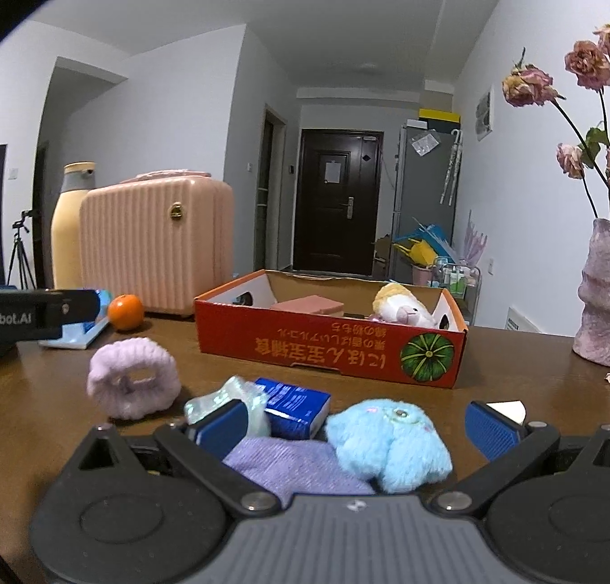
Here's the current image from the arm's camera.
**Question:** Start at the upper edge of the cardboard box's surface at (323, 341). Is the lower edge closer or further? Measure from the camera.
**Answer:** Further

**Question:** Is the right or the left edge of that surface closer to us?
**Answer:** Right

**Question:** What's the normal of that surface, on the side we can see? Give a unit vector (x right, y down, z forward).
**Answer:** (-0.29, 0.27, -0.92)

